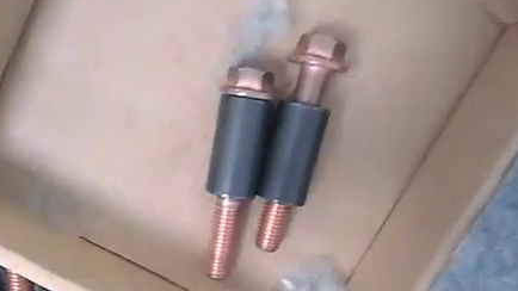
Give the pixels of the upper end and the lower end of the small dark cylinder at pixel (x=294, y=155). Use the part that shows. (x=309, y=104) and (x=280, y=203)
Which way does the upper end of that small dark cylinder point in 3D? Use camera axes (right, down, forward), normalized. (0.26, -0.96, 0.01)
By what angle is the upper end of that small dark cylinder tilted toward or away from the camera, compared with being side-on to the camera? 0 degrees
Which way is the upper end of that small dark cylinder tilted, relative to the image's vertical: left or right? right
